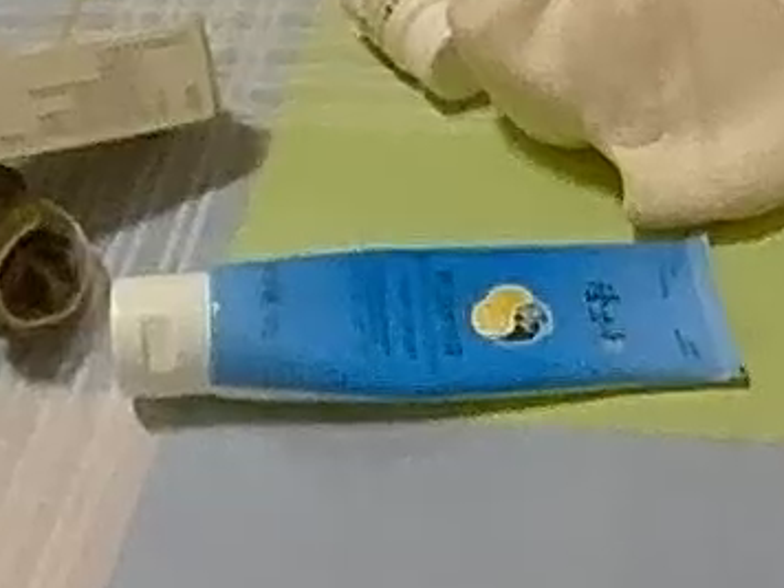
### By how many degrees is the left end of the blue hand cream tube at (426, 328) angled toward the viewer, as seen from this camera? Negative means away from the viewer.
11

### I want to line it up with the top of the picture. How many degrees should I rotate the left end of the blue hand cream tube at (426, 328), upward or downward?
Turn it 3 degrees up.

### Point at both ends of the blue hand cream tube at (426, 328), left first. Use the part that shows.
(111, 345) and (741, 314)

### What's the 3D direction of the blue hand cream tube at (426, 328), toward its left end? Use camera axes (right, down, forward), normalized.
x=-0.98, y=0.05, z=-0.17

